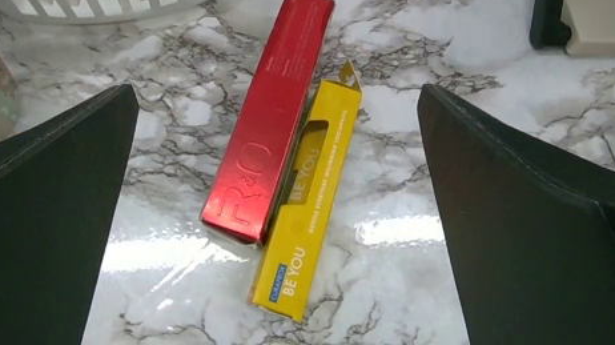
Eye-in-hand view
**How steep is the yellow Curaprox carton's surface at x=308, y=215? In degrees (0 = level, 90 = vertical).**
1°.

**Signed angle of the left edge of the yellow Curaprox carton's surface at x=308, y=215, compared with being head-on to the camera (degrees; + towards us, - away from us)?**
6

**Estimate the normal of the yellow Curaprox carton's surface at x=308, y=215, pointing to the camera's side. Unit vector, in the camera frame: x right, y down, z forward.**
[0.11, -0.21, -0.97]

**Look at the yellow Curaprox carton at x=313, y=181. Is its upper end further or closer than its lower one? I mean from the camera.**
Further.

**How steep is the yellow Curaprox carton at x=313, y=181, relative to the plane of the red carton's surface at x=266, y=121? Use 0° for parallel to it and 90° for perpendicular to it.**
1°.

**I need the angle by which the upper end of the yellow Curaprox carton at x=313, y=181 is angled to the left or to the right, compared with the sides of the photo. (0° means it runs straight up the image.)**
Right by 16°.

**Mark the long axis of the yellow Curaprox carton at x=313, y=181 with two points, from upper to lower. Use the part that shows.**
x=347, y=62 and x=275, y=313

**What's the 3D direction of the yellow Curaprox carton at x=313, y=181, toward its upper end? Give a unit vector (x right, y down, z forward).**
[0.29, -0.93, 0.24]

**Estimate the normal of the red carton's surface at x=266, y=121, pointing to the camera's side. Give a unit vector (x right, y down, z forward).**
[0.12, -0.20, -0.97]

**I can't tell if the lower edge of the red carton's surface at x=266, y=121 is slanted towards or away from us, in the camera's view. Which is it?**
Towards.

